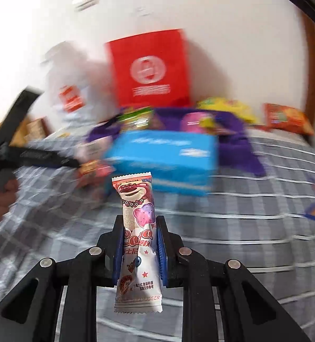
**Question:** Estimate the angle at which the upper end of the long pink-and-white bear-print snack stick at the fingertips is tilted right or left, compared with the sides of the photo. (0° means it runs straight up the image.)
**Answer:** left by 2 degrees

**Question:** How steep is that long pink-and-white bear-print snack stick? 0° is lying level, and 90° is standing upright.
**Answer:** 5 degrees

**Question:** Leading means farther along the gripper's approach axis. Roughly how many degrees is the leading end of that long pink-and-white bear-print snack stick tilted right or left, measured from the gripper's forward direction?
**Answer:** left by 2 degrees

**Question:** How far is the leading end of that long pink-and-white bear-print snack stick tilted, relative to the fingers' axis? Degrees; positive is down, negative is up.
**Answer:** -32

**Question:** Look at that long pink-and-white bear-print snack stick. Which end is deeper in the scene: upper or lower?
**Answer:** upper

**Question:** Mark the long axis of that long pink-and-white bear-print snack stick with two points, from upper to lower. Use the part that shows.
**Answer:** (136, 172) and (141, 313)

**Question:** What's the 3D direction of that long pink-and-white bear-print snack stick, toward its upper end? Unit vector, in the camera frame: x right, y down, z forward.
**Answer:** x=-0.11, y=-0.70, z=0.71

